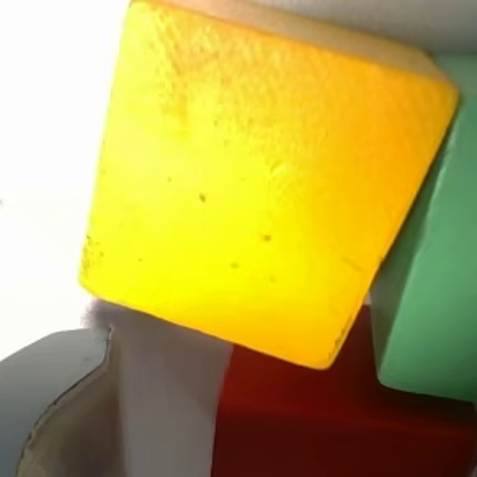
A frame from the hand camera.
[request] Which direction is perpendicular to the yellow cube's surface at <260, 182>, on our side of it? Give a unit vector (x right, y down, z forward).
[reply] (-0.09, 0.32, -0.94)
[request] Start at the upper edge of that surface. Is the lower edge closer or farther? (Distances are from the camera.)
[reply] Farther
